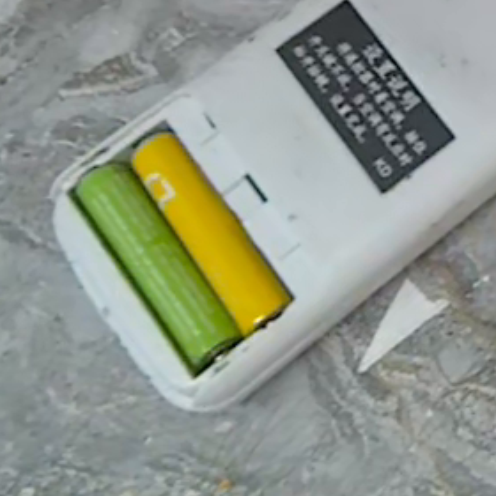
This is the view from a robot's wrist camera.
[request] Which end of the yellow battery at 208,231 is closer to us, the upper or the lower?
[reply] lower
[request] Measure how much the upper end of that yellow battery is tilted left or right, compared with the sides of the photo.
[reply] 35 deg left
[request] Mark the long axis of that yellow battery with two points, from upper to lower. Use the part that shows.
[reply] 145,141 and 269,319
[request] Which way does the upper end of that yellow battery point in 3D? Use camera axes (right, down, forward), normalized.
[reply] [-0.52, -0.75, 0.42]
